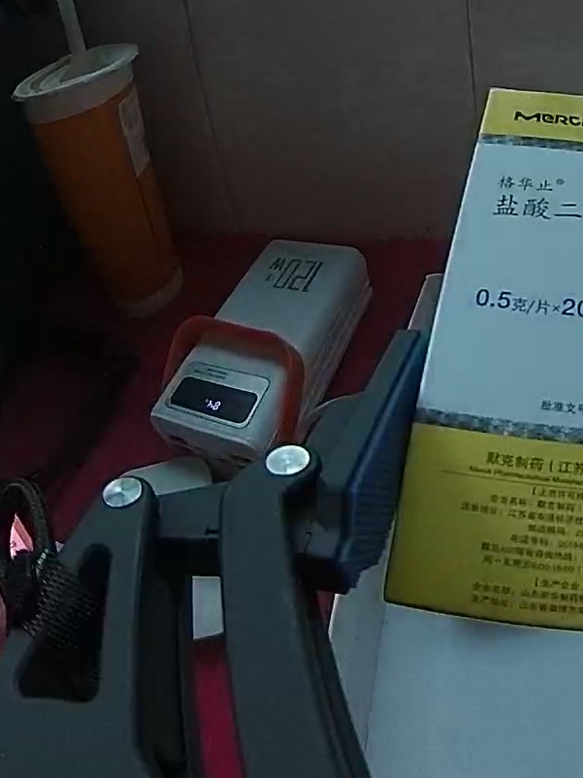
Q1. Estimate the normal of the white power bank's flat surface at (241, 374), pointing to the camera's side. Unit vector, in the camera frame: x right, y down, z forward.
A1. [-0.28, -0.64, -0.71]

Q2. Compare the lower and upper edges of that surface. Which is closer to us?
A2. lower

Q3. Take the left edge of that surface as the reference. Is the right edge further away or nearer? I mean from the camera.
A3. nearer

